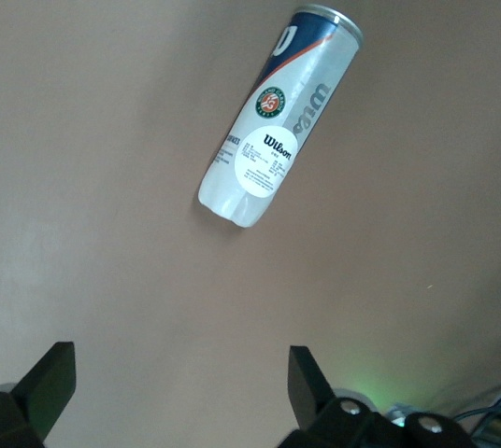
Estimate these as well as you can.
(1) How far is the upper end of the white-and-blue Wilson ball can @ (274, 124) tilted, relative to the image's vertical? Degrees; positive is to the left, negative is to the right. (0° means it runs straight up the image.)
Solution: -30
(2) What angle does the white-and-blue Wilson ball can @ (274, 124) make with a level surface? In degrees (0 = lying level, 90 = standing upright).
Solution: 1°.
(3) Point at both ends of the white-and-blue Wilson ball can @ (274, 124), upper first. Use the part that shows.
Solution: (340, 13) and (220, 216)
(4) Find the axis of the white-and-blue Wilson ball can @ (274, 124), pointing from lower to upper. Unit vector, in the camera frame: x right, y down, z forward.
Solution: (0.51, -0.85, -0.12)
